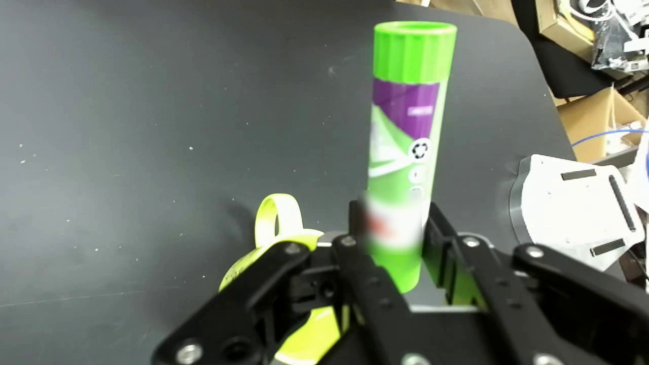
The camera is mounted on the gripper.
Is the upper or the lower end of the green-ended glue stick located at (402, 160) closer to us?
the upper end
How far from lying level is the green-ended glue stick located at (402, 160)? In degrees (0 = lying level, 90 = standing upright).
40 degrees
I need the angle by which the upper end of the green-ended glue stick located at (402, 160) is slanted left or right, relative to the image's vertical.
right by 6 degrees
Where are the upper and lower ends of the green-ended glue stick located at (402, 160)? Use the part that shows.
(418, 22) and (388, 290)
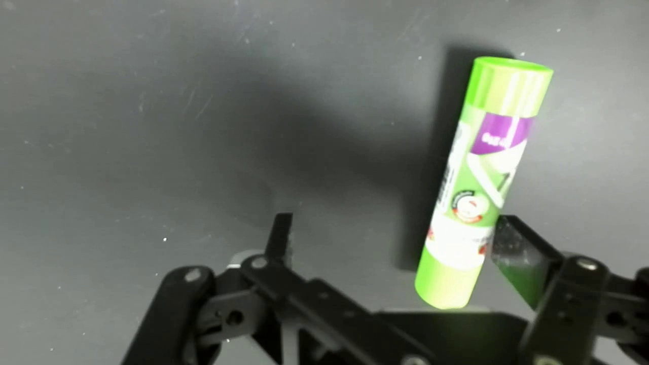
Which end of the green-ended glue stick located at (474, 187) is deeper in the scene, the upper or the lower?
the lower end
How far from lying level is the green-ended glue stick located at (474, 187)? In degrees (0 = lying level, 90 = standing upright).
1 degree
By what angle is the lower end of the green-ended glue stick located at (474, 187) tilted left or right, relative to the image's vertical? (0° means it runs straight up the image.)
left by 18 degrees
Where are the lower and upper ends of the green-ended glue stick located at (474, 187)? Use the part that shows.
(435, 306) and (516, 59)
